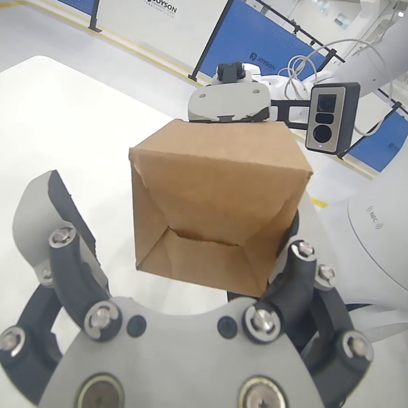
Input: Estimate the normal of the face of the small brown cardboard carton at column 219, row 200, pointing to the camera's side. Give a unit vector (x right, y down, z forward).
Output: (-0.25, 0.60, -0.76)
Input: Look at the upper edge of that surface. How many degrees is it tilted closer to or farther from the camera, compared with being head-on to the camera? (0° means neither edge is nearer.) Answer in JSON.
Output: {"direction": "closer", "degrees": 37}
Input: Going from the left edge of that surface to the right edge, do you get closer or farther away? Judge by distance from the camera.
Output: closer
